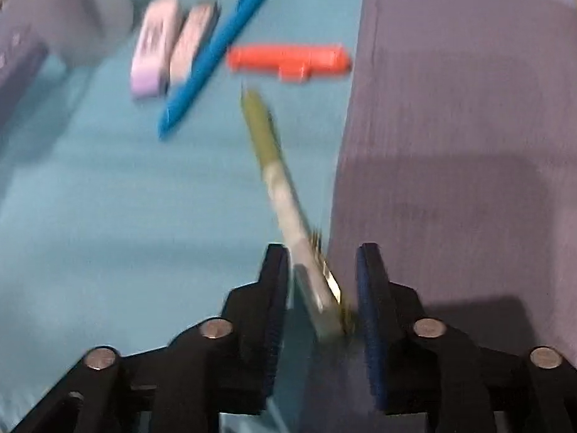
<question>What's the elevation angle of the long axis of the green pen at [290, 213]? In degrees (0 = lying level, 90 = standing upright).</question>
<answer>2°</answer>
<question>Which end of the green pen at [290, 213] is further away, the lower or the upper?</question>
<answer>The upper end</answer>
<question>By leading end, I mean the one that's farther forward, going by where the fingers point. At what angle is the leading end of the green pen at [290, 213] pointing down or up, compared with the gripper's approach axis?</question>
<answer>41° up</answer>
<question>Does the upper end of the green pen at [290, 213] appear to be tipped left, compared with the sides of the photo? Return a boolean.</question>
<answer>True</answer>
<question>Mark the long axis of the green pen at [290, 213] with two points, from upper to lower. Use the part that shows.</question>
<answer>[246, 87] and [337, 338]</answer>
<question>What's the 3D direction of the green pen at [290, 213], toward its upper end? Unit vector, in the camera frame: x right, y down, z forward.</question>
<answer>x=-0.30, y=-0.85, z=0.42</answer>
